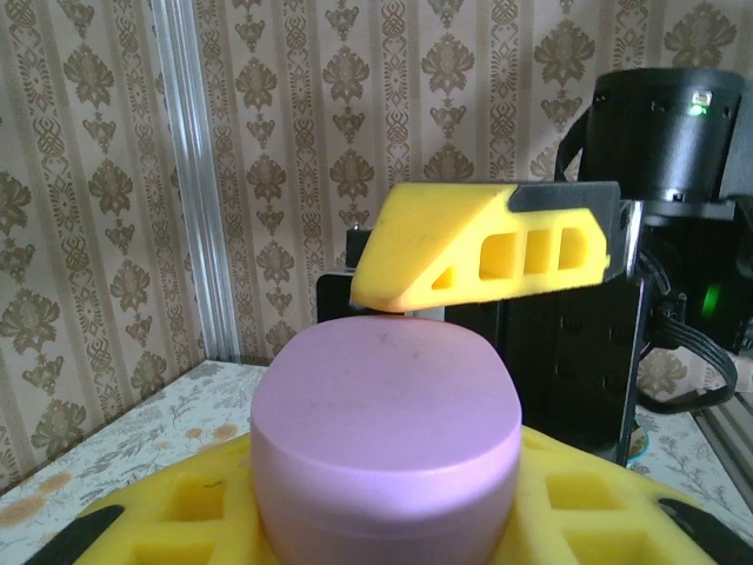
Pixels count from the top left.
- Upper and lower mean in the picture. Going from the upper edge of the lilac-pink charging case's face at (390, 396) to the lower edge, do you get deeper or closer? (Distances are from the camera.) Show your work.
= Normal (right, down, forward): (0.04, -0.90, -0.44)
Result: closer
